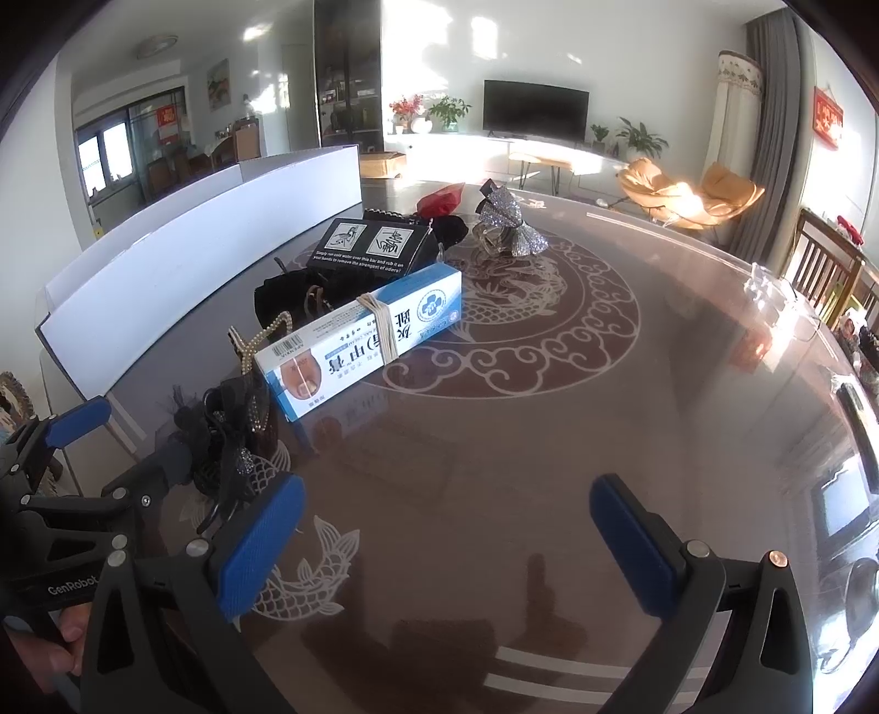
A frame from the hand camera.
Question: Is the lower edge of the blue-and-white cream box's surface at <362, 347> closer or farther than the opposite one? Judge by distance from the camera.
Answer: farther

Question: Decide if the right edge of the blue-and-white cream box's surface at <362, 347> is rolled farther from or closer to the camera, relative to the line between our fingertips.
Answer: farther from the camera

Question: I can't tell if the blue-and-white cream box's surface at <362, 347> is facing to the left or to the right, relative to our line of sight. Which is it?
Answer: to the right

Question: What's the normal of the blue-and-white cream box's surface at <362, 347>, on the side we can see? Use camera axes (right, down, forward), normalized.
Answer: (0.67, 0.46, -0.58)

